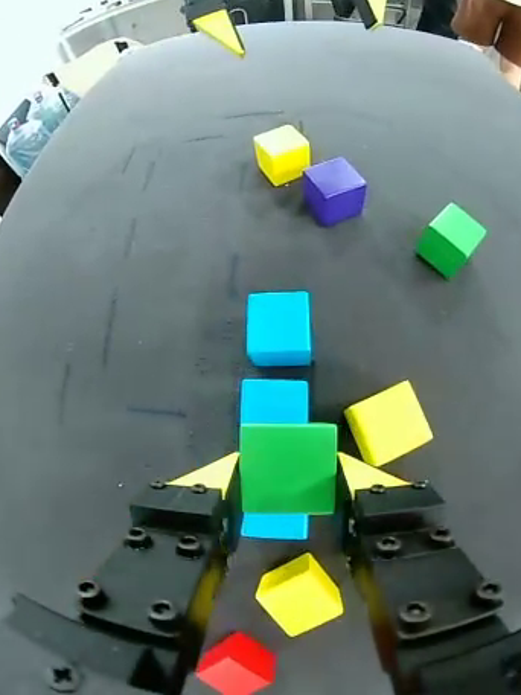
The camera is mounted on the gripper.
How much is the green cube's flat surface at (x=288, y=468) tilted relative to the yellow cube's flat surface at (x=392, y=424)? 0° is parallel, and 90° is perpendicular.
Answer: 3°
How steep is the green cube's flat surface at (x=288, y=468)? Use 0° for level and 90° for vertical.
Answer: 2°
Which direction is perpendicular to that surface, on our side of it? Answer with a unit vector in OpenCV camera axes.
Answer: [-0.12, -0.25, -0.96]
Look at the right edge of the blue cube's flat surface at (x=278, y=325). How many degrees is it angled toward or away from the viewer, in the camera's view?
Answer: 5° toward the viewer
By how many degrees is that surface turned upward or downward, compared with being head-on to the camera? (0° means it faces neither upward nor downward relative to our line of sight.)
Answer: 21° upward
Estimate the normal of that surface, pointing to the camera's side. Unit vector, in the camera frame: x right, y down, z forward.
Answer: [-0.13, -0.28, -0.95]
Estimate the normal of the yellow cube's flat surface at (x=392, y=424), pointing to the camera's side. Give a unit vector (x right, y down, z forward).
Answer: [-0.14, -0.29, -0.95]
